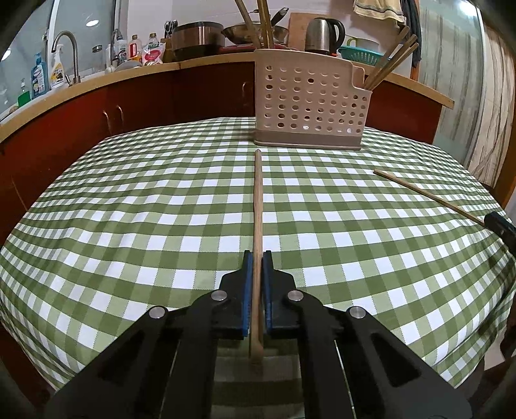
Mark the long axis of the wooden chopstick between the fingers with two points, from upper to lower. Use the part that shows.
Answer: (258, 149) and (256, 363)
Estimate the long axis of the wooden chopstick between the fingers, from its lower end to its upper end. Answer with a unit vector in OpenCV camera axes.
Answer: (0.01, -0.64, 0.77)
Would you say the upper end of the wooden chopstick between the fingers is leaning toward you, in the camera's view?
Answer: no
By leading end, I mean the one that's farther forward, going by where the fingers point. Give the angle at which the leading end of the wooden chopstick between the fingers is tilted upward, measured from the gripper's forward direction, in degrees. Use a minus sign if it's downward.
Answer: 24
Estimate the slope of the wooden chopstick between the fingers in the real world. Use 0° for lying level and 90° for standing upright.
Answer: 0 degrees
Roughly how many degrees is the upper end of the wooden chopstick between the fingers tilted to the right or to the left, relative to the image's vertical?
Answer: right by 1 degree
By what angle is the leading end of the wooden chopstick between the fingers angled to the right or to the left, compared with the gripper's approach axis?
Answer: right by 1 degree
